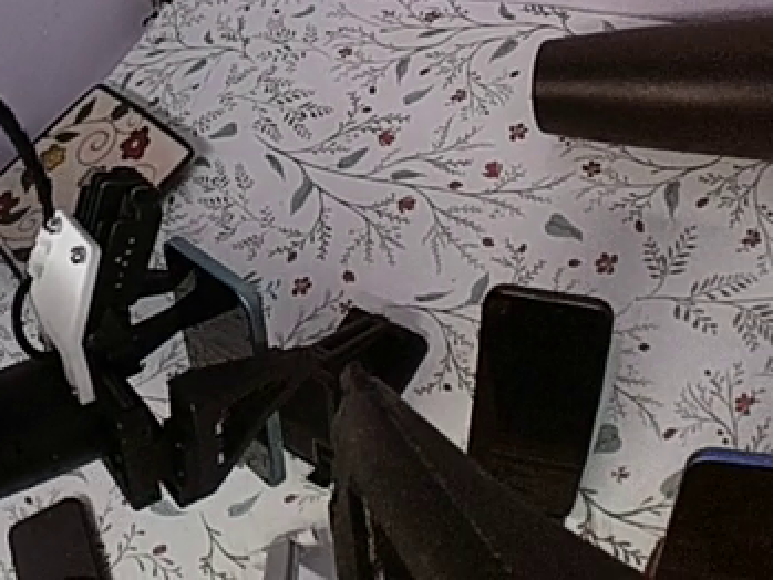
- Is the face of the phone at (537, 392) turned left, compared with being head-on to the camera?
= yes
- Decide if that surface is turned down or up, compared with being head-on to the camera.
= down
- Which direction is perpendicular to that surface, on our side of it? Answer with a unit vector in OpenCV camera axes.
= [-0.45, 0.46, -0.77]
